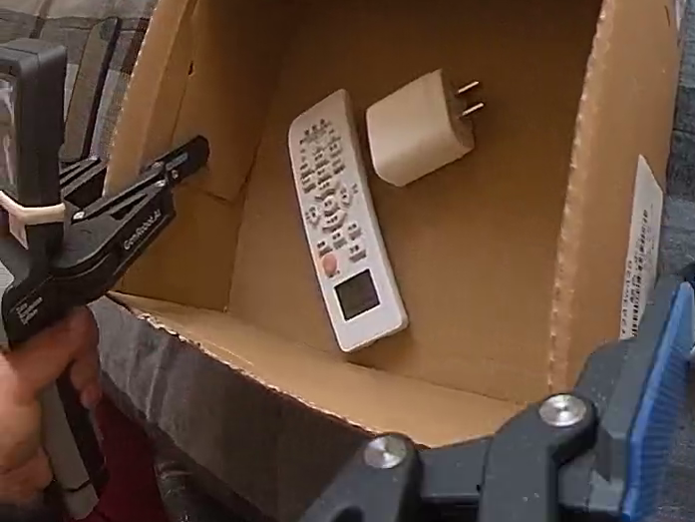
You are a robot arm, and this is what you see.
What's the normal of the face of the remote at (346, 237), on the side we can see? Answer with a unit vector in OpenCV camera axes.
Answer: [-0.63, -0.03, -0.77]
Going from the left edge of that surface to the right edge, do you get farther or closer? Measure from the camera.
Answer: Closer.
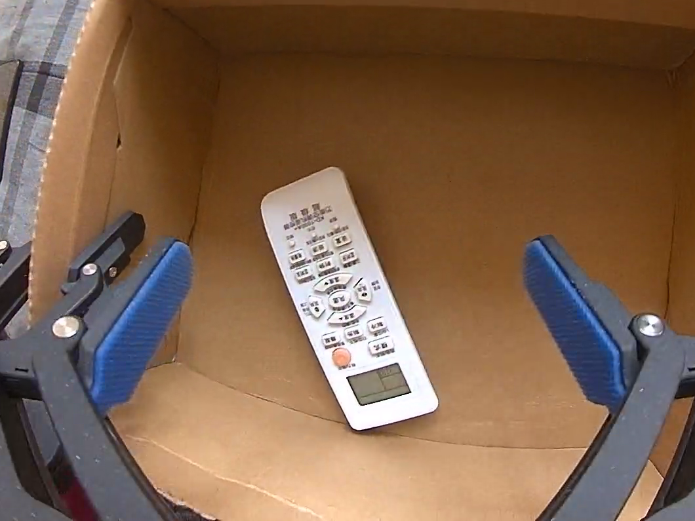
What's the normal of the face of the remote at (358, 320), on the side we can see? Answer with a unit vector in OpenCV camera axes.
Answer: [-0.26, 0.15, -0.95]
